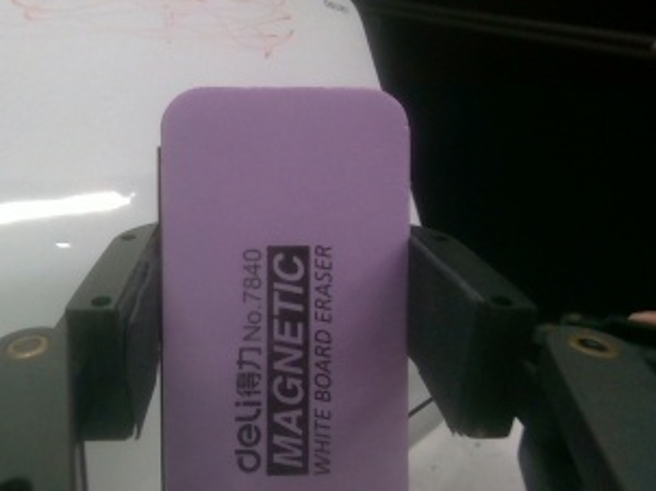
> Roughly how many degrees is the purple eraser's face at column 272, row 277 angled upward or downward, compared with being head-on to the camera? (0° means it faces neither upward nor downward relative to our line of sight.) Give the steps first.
Normal (right, down, forward): (0.15, -0.11, -0.98)
Result: upward by 3 degrees
